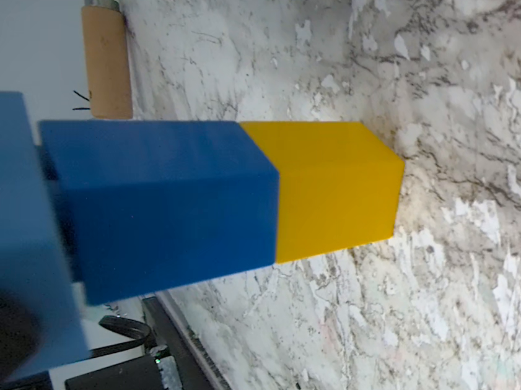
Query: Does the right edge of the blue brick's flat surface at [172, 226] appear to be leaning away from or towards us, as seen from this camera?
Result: Away.
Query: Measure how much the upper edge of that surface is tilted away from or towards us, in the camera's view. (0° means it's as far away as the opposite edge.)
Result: 28 degrees towards.
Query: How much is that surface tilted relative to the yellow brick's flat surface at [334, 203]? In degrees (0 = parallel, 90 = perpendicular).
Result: 5 degrees.
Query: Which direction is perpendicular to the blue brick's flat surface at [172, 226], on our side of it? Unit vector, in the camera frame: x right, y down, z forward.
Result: (0.40, 0.41, -0.82)
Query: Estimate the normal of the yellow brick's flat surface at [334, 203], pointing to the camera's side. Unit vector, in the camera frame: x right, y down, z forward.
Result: (0.32, 0.43, -0.85)
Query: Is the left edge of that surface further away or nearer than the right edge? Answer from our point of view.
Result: Nearer.
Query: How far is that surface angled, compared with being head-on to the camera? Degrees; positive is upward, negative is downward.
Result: -29
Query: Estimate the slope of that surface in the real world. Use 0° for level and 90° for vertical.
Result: 90 degrees.
